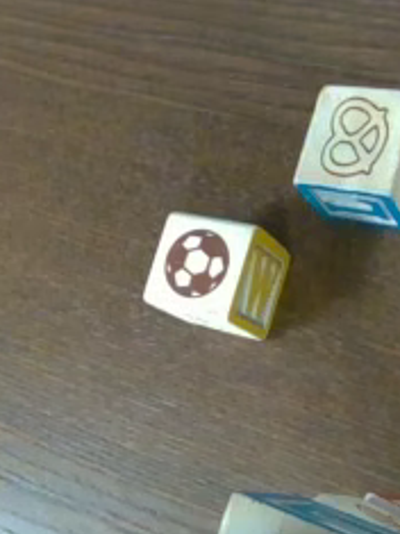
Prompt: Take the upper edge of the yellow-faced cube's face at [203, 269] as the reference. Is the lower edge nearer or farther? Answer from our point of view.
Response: Nearer

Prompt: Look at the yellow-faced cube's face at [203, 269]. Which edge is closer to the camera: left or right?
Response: Right

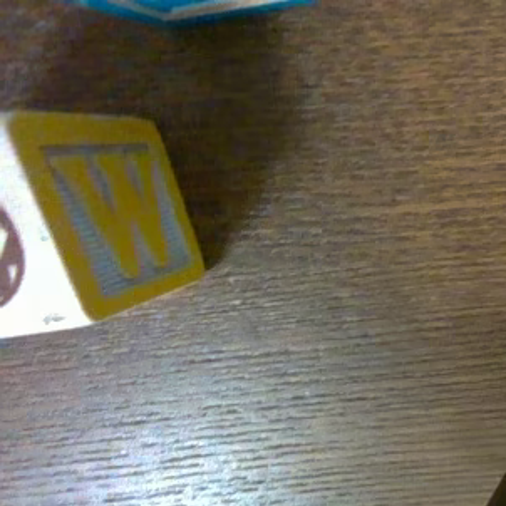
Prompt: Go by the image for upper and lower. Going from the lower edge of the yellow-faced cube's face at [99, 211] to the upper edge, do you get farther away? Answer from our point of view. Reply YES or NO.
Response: YES

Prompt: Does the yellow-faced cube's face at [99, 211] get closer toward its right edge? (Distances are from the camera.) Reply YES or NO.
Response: NO

